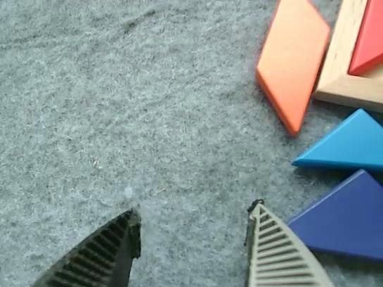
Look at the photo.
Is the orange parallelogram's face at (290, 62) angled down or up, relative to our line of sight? up
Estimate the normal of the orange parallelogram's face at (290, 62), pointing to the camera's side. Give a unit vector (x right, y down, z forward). [-0.13, -0.26, -0.96]
